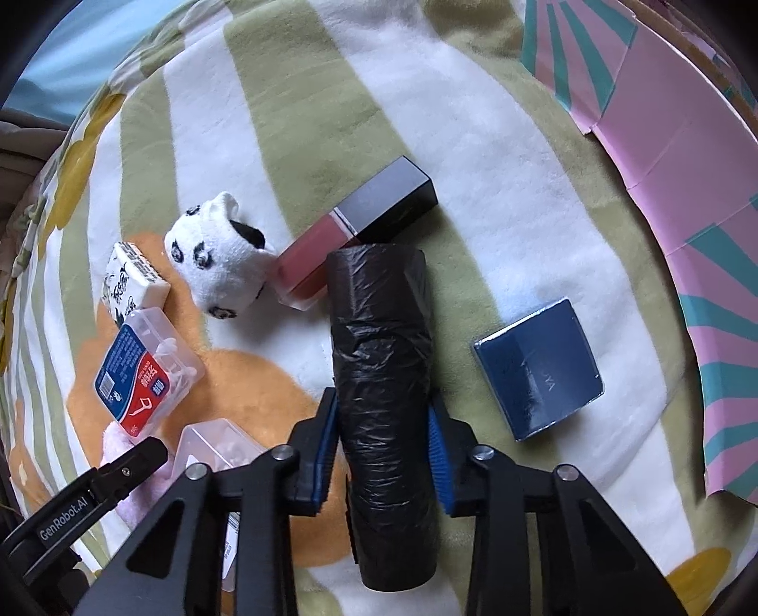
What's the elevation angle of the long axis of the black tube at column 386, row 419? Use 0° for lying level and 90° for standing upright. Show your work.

Ends: upper column 372, row 244; lower column 398, row 590
Axis, lower to upper (right, down, forward): (-0.08, -0.99, 0.12)
Up: (-0.18, -0.12, -0.98)
Result: 1°

